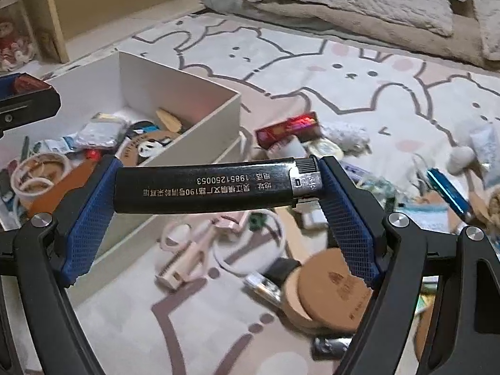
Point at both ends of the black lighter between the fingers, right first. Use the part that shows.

(x=322, y=174) and (x=112, y=194)

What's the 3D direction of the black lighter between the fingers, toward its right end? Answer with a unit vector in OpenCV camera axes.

x=0.98, y=-0.12, z=0.15

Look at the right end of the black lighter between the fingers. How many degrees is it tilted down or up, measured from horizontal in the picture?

6° up

